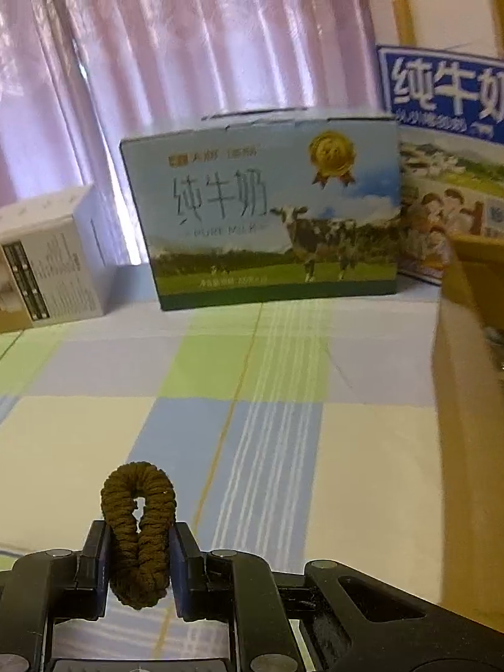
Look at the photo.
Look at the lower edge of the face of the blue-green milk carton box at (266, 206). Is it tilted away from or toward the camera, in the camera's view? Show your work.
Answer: Normal (right, down, forward): (0.03, 0.56, -0.83)
Result: away
